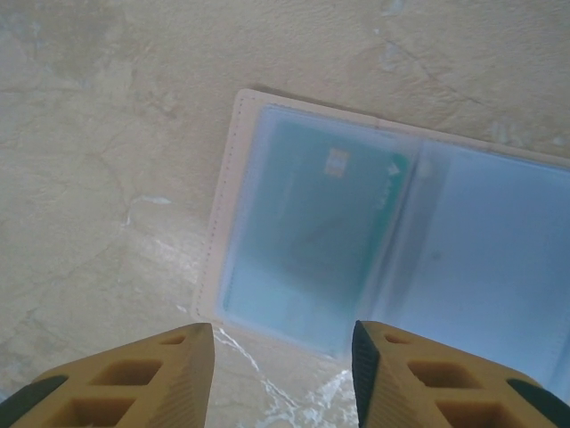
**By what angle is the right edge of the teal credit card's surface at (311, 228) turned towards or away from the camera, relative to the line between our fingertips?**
Towards the camera by 12°

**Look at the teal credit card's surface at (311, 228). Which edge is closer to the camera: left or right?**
The right edge

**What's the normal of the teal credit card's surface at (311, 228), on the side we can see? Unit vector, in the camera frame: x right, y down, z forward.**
(-0.21, 0.08, -0.97)

